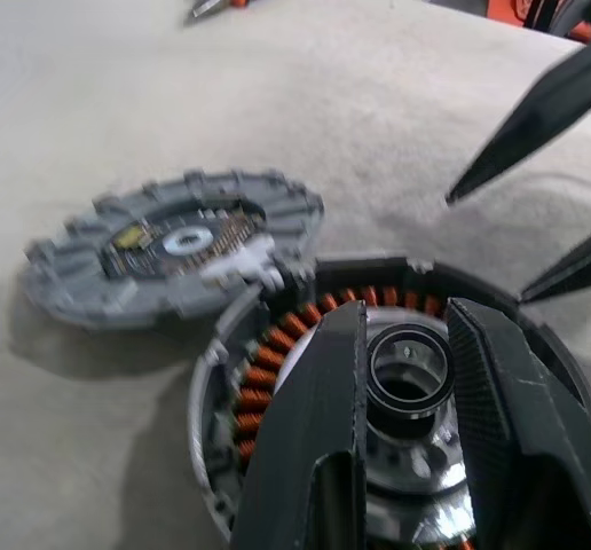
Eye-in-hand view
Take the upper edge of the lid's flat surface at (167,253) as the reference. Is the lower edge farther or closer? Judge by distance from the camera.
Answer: closer
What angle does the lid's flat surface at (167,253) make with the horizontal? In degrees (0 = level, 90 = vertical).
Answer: 10°
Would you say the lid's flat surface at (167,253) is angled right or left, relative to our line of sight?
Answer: left
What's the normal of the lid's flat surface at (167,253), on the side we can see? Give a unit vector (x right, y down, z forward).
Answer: (-0.11, -0.75, -0.65)
